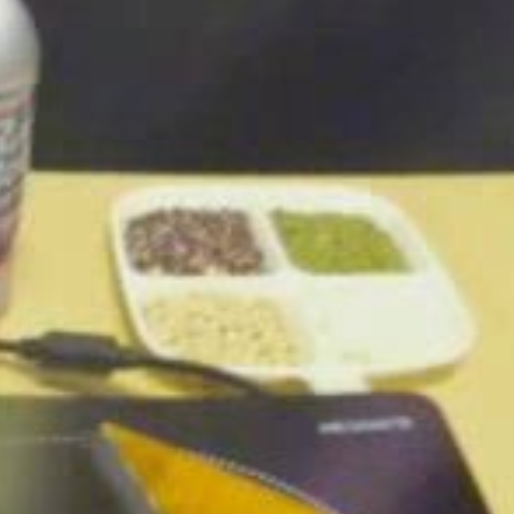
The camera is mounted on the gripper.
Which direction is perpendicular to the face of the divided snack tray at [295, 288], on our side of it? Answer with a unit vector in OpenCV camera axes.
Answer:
[0.14, -0.81, -0.57]
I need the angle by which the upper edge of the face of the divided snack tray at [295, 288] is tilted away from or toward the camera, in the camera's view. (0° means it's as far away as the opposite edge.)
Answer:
away by 54°
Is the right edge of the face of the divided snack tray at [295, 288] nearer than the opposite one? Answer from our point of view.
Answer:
no
